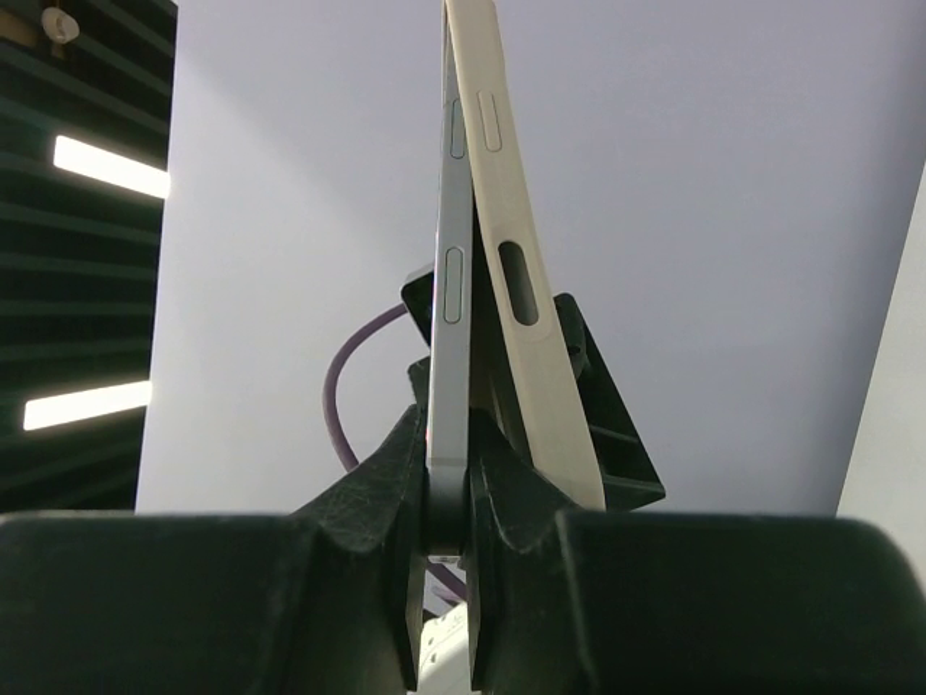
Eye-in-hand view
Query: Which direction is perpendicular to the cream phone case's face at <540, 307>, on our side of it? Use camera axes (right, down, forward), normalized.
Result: [0.21, -0.33, -0.92]
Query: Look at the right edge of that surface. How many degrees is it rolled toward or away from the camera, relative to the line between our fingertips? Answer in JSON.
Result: {"direction": "away", "degrees": 11}
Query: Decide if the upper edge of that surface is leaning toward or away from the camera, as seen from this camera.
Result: Away
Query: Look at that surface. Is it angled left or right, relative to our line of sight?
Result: Right
